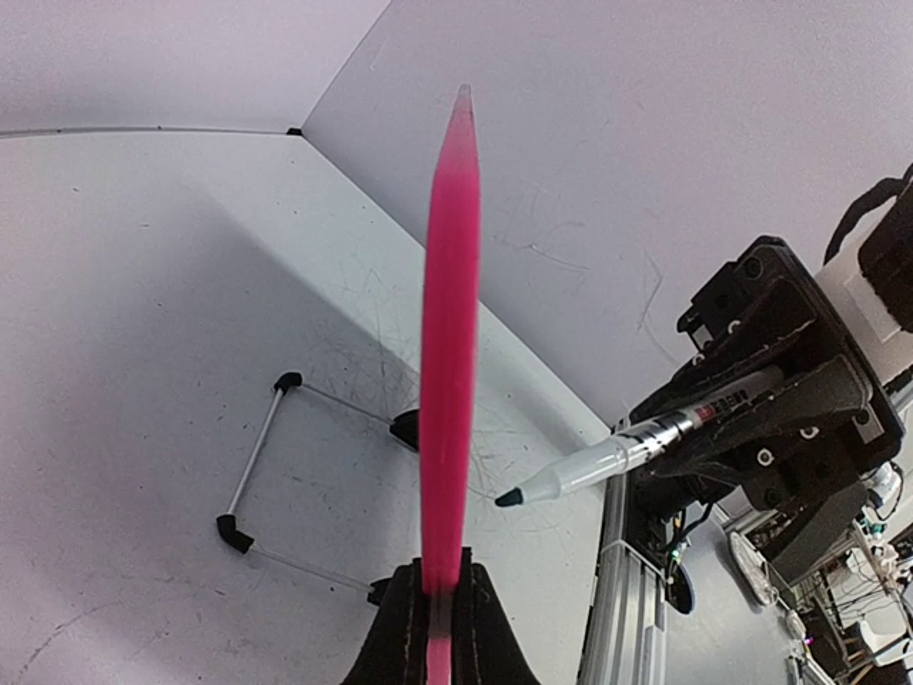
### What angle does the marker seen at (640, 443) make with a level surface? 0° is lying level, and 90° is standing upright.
28 degrees

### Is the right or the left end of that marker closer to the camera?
the left end

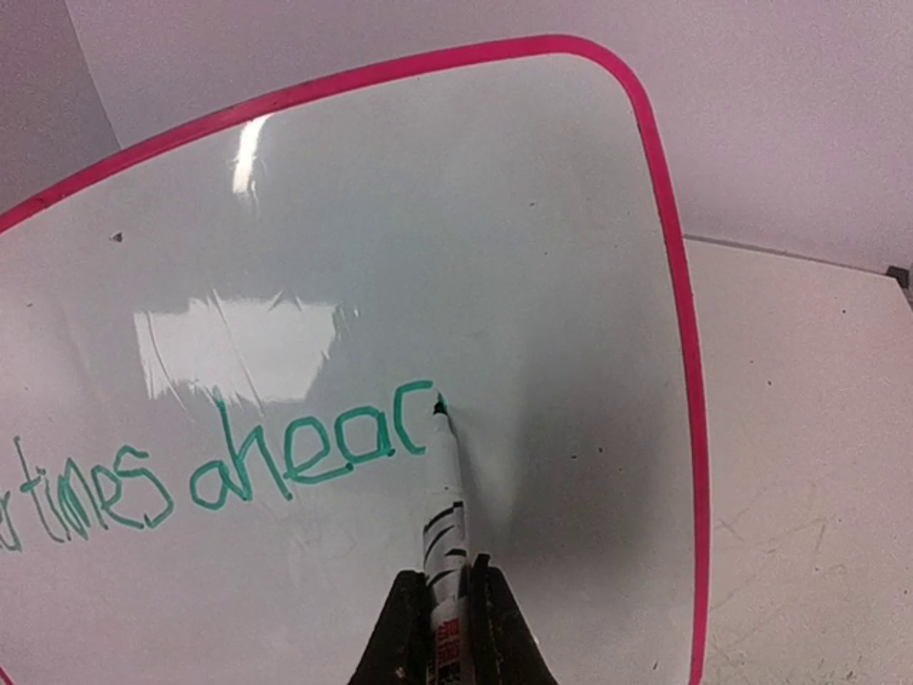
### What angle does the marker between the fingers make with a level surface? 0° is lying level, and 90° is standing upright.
27 degrees

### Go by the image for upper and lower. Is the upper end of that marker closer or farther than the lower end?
farther

